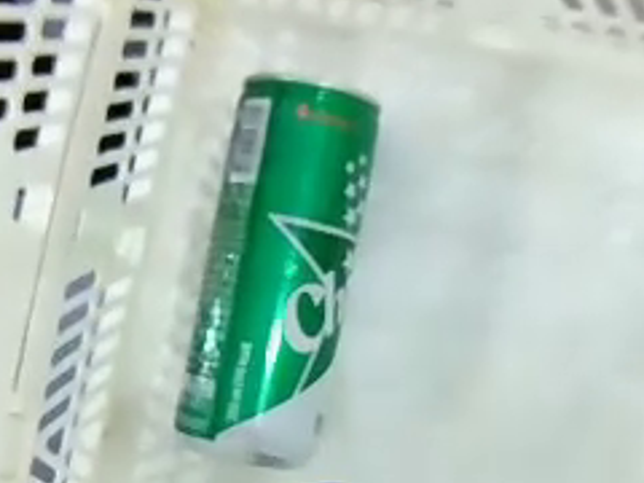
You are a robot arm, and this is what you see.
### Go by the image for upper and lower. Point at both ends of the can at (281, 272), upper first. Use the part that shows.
(321, 84) and (243, 460)

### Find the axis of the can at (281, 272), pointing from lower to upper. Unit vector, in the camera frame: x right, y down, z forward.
x=0.20, y=-0.97, z=0.12

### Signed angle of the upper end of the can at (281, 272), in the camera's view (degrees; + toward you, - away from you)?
-5

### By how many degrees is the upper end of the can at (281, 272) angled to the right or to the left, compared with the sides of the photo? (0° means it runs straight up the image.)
to the right by 12°

